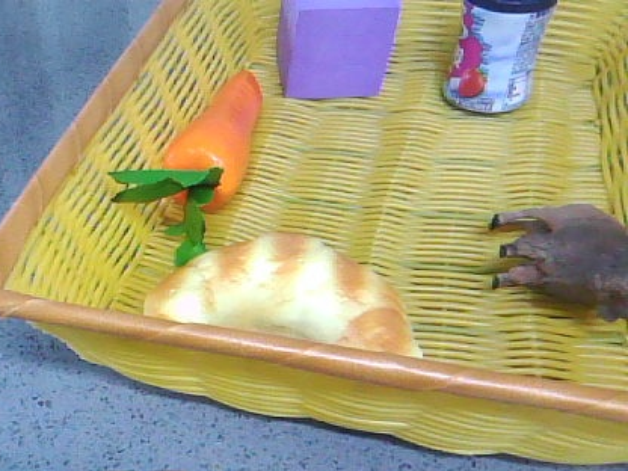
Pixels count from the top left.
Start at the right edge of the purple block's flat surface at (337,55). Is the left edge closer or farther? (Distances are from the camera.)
closer
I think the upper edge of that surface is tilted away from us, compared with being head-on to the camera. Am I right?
no
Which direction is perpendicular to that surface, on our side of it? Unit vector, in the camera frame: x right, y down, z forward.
[0.08, 0.73, -0.67]
